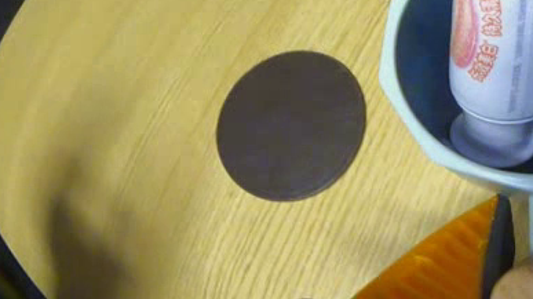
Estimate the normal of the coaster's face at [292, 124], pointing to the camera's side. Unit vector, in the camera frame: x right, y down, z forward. x=-0.56, y=-0.26, z=-0.79
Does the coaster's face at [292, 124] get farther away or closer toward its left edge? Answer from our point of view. Farther away
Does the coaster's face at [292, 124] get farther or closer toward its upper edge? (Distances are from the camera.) Farther
